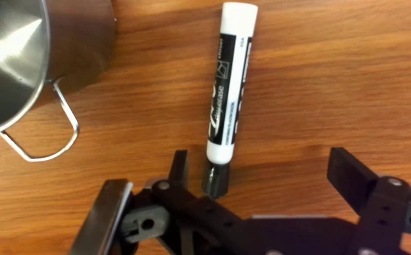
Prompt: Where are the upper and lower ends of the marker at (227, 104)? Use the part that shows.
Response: (241, 2) and (213, 198)

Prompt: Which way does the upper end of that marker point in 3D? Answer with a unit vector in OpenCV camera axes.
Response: [0.10, -0.92, -0.38]

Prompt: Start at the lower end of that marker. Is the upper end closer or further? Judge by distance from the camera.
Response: Closer.

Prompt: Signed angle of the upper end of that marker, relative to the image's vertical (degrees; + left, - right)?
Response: -8

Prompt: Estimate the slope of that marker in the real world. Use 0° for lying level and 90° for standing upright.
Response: 1 degree.

